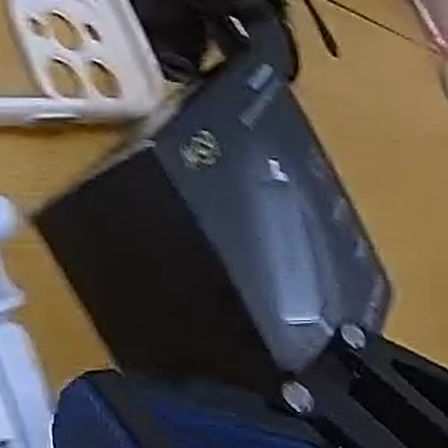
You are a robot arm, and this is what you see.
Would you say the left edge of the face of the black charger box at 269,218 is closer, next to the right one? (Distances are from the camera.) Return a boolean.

true

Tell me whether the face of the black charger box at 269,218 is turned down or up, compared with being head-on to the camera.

up

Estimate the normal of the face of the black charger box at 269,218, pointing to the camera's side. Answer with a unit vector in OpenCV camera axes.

[0.78, -0.38, -0.50]

